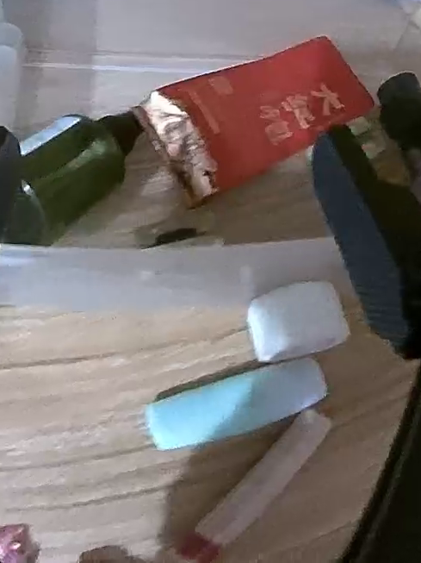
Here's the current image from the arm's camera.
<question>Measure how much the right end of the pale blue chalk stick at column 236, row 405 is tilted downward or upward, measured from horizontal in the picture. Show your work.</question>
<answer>Ends: right column 322, row 373; left column 147, row 430
Result: upward by 18°</answer>
